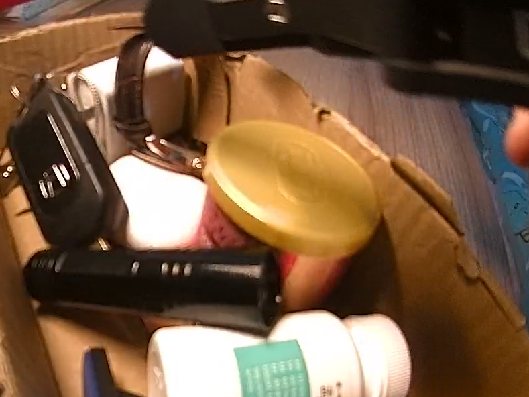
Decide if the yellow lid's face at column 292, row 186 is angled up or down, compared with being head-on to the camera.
up
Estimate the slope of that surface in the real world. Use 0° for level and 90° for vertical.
2 deg
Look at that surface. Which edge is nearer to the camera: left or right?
the left edge
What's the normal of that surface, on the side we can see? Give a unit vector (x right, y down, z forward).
x=0.27, y=-0.75, z=-0.61
